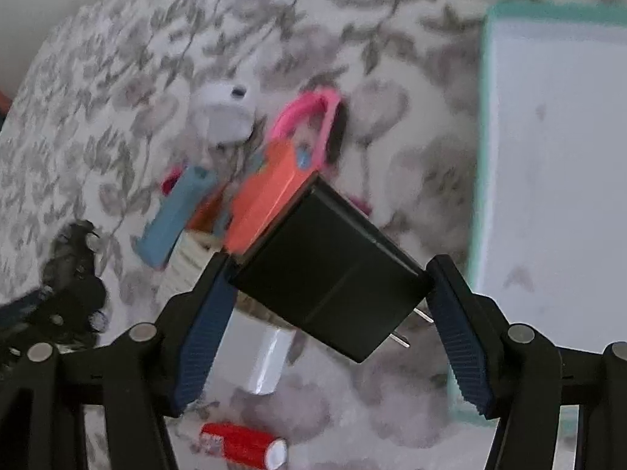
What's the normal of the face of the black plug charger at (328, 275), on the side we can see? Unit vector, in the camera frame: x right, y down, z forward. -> x=0.05, y=0.26, z=-0.96
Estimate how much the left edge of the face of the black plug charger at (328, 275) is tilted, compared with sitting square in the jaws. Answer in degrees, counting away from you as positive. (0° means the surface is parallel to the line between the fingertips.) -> -5
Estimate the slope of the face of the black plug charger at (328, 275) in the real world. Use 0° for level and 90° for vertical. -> 39°.
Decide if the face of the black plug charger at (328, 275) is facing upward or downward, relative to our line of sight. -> Down.
